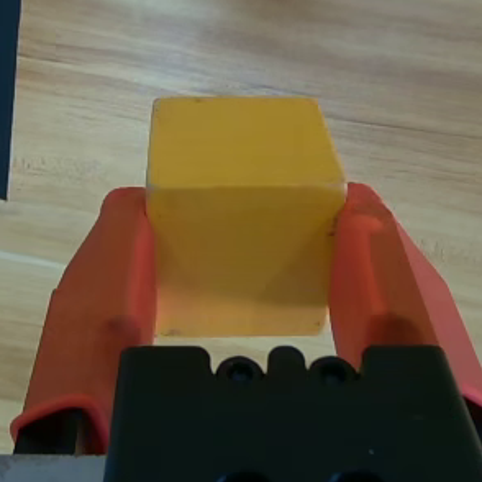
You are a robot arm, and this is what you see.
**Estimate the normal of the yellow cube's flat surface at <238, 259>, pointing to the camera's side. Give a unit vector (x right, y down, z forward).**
(0.05, 0.65, -0.76)

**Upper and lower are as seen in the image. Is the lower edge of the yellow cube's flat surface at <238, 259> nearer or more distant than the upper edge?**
More distant.

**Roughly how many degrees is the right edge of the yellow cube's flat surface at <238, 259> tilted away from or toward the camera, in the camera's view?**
4 degrees away.

